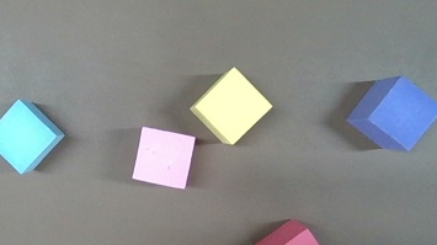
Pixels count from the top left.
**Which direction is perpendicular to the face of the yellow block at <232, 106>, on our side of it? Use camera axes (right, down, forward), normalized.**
[0.16, -0.01, -0.99]

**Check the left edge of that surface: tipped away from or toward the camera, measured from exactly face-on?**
toward the camera

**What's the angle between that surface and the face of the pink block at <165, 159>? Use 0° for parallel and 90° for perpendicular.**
0°

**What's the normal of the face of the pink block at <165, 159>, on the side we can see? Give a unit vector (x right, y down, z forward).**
[0.16, 0.00, -0.99]

